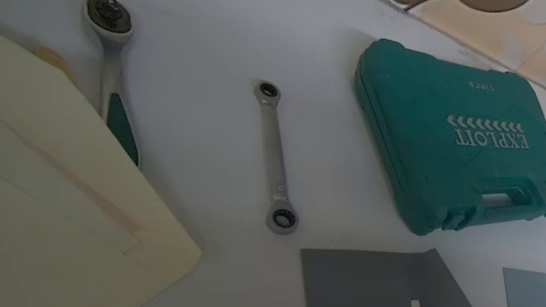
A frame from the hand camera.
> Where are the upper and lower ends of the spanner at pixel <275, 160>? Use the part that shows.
<265, 81> and <284, 234>
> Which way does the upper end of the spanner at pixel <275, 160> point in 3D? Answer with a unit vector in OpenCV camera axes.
(-0.04, -0.83, 0.55)
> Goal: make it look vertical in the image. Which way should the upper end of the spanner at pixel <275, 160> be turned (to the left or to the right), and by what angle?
Turn it to the right by 7°
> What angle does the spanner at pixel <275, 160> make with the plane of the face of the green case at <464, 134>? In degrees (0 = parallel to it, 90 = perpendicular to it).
2°
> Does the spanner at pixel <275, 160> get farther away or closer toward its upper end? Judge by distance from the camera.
Farther away
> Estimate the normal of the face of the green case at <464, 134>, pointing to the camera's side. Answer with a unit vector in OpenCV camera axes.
(0.26, -0.52, -0.82)
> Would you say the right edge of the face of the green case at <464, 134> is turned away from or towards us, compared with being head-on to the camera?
Away from us
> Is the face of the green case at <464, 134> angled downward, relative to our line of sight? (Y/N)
N
